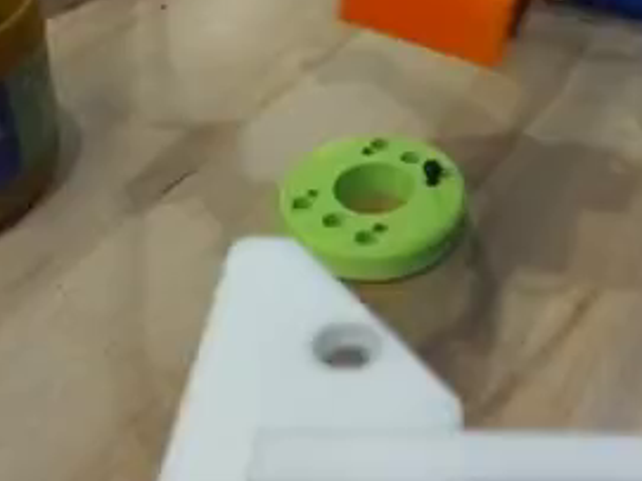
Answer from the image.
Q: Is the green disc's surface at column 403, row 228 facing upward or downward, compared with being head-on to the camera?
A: Up
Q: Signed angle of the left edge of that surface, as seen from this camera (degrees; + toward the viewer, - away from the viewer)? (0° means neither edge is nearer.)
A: -3
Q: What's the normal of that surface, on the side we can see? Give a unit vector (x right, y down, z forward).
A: (-0.10, -0.71, -0.70)
